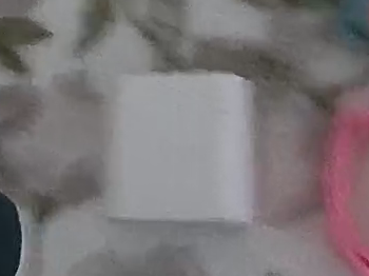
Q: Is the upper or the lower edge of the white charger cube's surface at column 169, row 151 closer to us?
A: lower
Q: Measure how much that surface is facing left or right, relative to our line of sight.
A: 14 degrees left
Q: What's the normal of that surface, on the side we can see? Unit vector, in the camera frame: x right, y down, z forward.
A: [-0.22, -0.20, -0.96]
